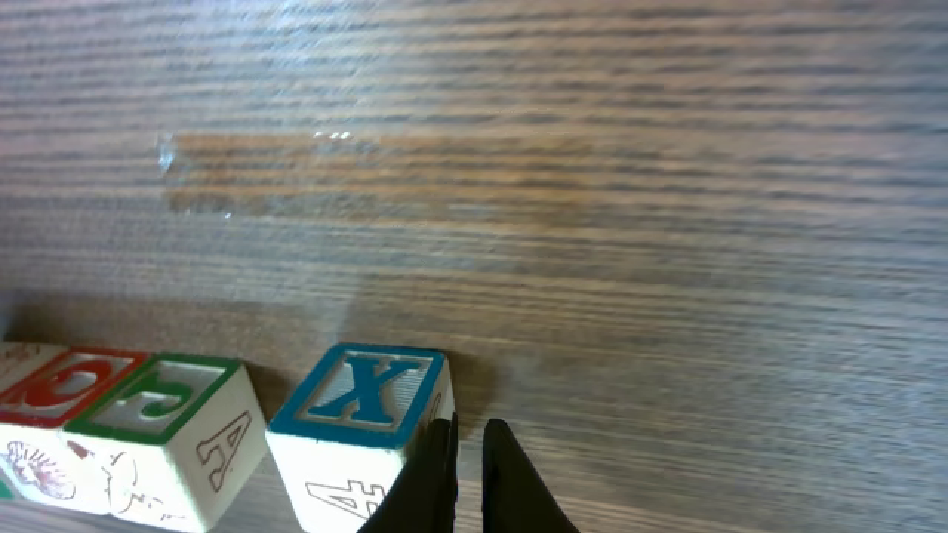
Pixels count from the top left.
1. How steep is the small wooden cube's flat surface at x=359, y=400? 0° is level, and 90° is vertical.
86°.
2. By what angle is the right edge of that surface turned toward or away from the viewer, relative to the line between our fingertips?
6° toward.
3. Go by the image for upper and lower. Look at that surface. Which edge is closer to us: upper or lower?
Lower.
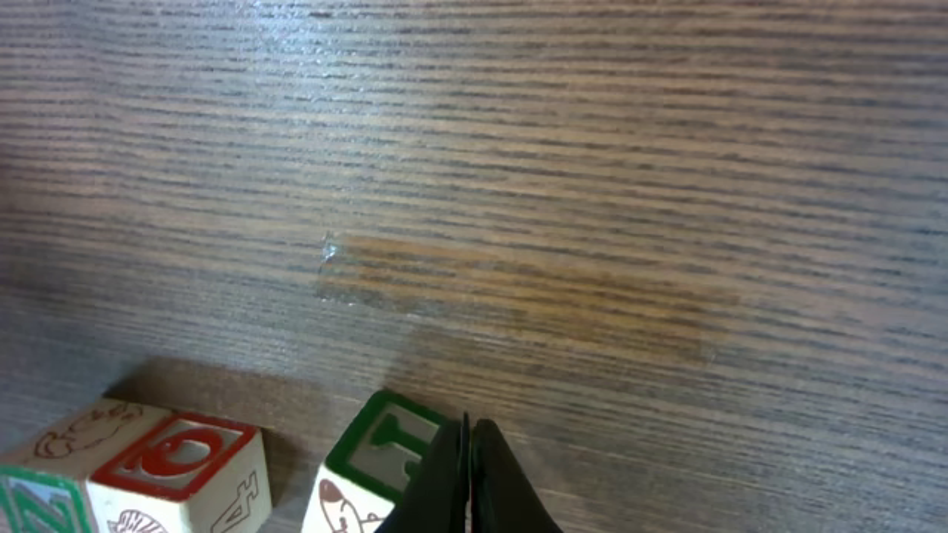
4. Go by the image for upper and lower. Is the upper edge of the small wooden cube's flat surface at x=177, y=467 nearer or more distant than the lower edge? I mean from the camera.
More distant.
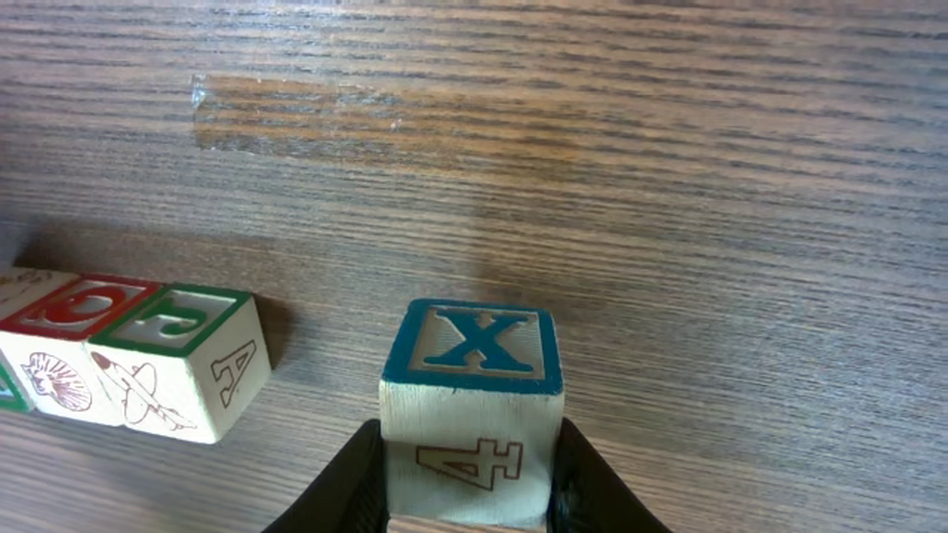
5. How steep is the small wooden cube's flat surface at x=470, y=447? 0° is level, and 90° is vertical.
9°.
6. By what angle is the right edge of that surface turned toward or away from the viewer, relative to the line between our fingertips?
5° toward.
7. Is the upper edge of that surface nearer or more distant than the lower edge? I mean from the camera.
Nearer.
